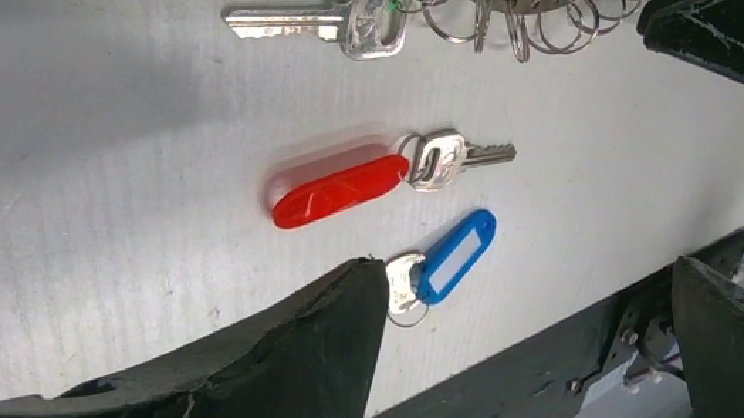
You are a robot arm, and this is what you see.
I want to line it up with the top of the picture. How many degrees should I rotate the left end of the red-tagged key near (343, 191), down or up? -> turn it up by 21 degrees
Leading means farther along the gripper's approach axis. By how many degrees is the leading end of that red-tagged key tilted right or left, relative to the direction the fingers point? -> right by 49 degrees
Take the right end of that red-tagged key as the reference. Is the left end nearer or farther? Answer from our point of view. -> nearer
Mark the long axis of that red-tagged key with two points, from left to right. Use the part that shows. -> (272, 217) and (410, 165)
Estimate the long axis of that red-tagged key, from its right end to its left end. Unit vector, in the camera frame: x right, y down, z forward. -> x=-0.86, y=0.35, z=-0.37
